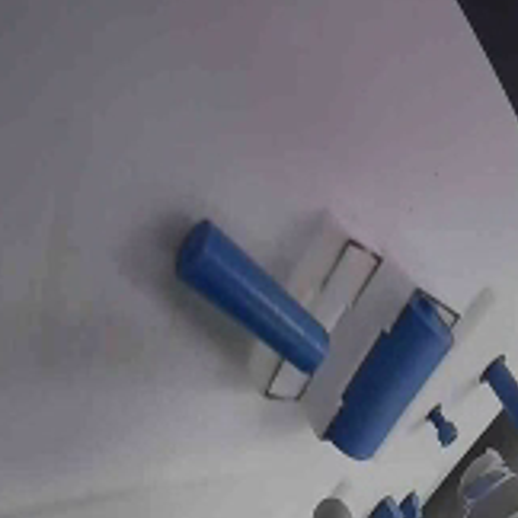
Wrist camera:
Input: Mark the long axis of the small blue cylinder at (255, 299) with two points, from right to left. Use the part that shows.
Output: (325, 355) and (182, 244)
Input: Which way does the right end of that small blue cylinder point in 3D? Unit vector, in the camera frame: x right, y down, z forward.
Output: [0.68, 0.49, 0.55]
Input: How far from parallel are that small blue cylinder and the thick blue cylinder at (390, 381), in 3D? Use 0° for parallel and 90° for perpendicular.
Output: 76 deg
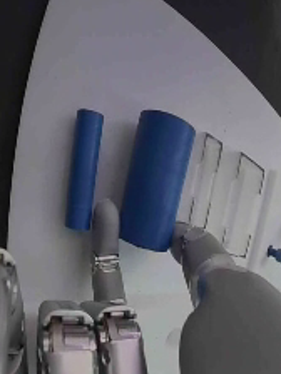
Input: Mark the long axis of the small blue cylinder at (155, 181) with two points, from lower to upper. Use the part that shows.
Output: (140, 247) and (171, 114)
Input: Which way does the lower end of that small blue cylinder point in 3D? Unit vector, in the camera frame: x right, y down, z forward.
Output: [-0.26, 0.96, 0.05]
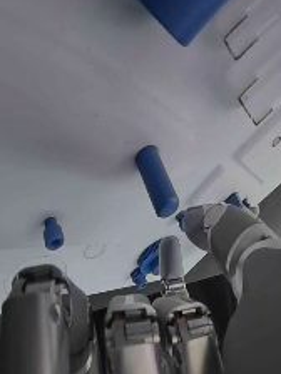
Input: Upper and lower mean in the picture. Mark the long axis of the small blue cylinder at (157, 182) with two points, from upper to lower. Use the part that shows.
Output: (143, 148) and (171, 215)
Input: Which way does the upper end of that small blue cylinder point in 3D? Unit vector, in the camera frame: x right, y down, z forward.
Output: [-0.36, -0.75, 0.55]
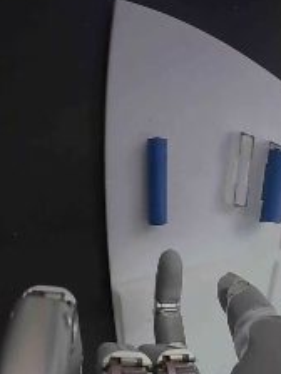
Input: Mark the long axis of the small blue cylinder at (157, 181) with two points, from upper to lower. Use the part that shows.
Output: (157, 137) and (157, 224)
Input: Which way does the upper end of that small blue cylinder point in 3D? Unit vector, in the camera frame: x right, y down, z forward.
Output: [-0.04, -0.99, -0.11]
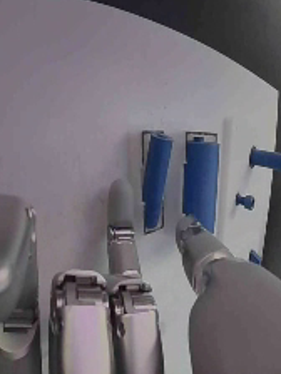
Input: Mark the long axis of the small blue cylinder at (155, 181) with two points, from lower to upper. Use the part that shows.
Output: (148, 230) and (161, 133)
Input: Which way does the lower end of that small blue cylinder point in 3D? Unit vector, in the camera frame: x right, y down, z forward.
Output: [-0.12, 0.92, 0.37]
